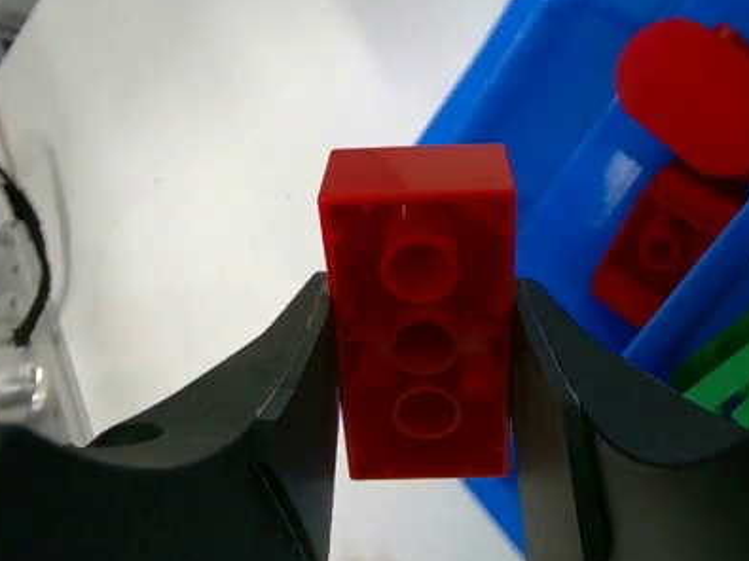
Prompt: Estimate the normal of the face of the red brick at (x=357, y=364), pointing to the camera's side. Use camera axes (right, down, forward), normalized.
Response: (-0.05, 0.51, -0.86)

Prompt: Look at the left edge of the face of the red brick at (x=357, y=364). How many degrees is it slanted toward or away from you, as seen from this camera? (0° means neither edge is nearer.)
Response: 5 degrees away

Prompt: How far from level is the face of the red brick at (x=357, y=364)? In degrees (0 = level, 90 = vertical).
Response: 47 degrees

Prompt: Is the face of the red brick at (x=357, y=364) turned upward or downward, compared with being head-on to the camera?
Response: down

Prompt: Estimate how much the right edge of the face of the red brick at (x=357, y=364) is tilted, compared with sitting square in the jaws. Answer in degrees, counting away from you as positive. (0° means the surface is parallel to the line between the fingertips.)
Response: 1

